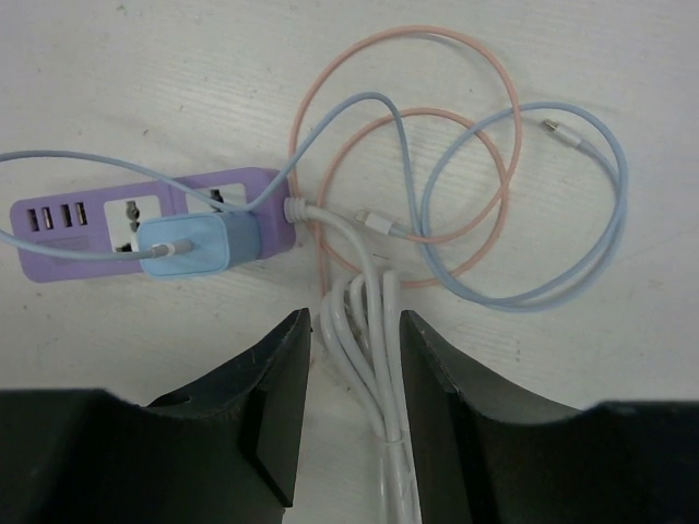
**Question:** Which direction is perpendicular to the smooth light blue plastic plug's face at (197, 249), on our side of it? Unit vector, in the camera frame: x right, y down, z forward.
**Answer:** [-0.16, 0.12, -0.98]

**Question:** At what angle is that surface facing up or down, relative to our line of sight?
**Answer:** 6° down.

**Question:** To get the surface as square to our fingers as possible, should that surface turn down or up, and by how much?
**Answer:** Turn it 42° down.

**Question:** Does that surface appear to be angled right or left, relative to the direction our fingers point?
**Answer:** Left.

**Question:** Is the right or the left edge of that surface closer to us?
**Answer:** The right edge.

